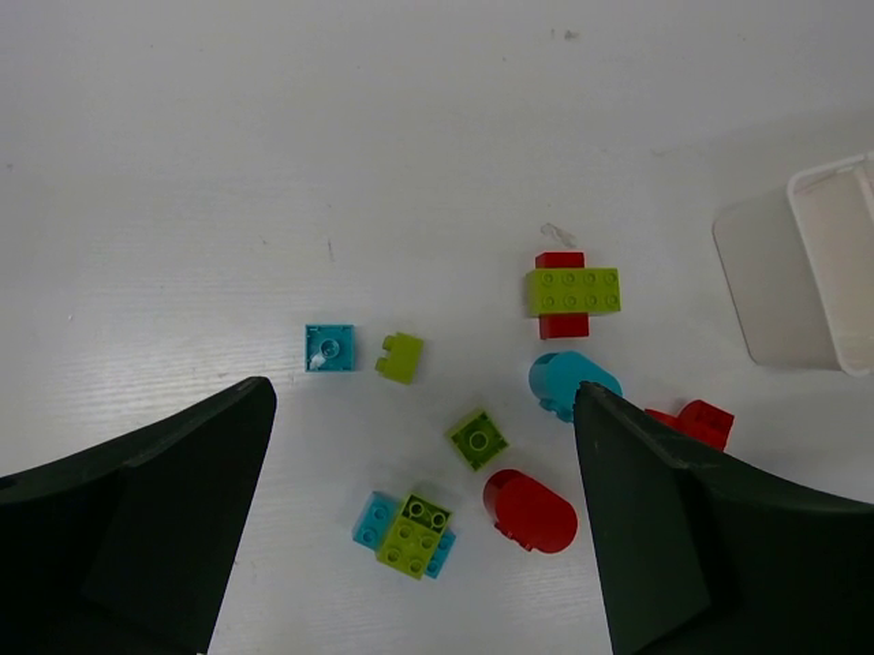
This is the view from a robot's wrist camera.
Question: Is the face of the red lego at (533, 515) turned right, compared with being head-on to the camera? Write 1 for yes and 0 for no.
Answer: 1

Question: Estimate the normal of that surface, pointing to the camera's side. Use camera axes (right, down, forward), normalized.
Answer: [0.17, -0.07, -0.98]

